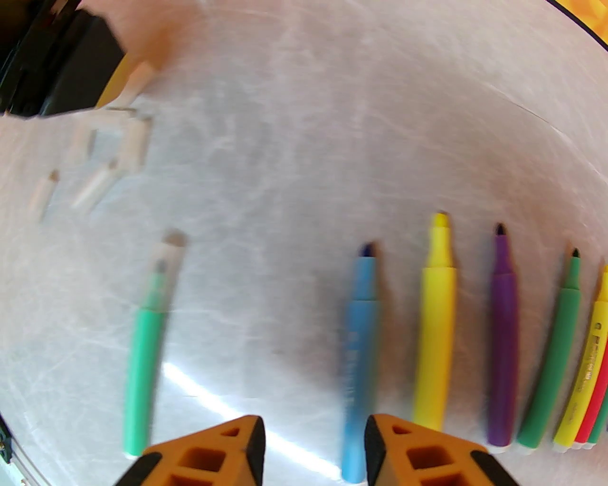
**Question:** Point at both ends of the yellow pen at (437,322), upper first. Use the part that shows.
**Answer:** (440,212) and (423,429)

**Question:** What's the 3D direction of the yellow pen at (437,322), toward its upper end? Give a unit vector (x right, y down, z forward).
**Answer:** (0.08, -0.98, 0.20)

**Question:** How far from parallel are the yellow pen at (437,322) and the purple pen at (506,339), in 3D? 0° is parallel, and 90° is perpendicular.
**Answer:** 6°.

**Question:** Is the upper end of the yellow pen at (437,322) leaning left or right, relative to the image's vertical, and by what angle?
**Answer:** 4° right.

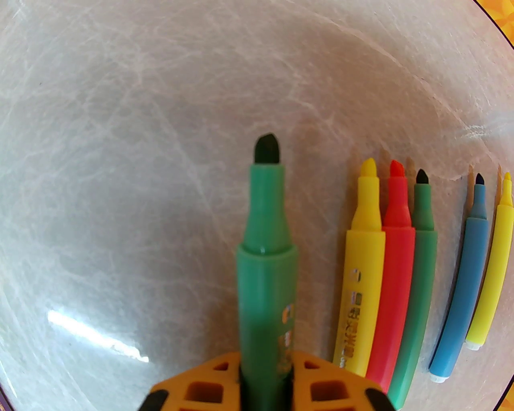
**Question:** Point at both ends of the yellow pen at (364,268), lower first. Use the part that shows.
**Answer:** (348,375) and (367,158)

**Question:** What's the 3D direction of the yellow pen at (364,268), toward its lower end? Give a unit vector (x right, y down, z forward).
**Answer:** (-0.04, 1.00, -0.07)

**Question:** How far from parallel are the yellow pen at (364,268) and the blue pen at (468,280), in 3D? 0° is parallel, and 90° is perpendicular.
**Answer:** 8°.

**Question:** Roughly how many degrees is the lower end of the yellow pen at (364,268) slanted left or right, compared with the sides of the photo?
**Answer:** 5° left.

